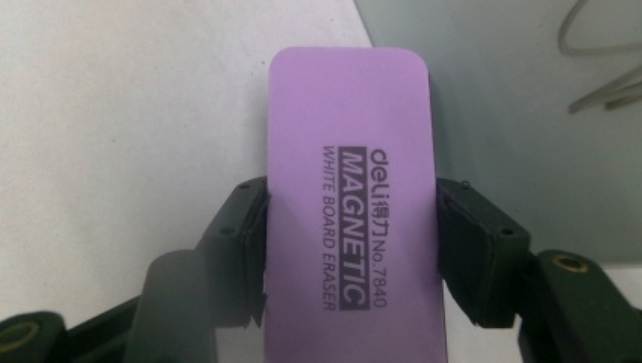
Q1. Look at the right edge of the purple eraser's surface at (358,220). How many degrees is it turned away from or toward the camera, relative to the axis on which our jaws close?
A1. 1 deg away from the camera.

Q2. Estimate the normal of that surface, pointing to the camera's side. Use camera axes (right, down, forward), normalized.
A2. x=0.03, y=-0.15, z=-0.99

